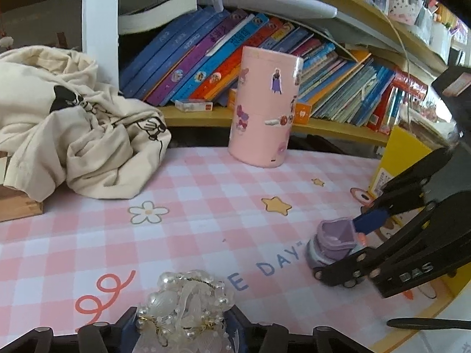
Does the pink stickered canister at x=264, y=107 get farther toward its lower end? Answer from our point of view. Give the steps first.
Ends: lower x=254, y=166; upper x=272, y=48
Axis, upper to lower (right, down, forward): (-0.15, 0.88, 0.44)
Result: yes
